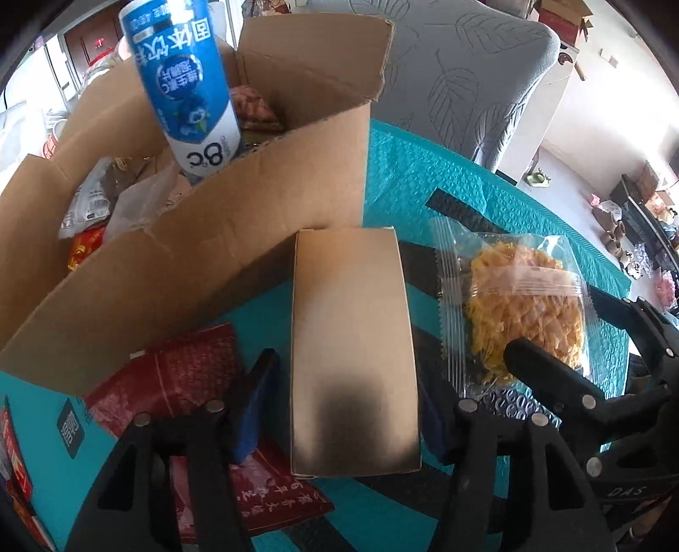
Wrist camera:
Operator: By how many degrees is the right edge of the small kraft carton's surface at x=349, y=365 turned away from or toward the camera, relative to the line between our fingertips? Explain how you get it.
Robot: Normal (right, down, forward): (-0.01, -0.43, -0.90)
Line between the fingertips: (1.00, 0.01, 0.02)
Result: toward by 2°
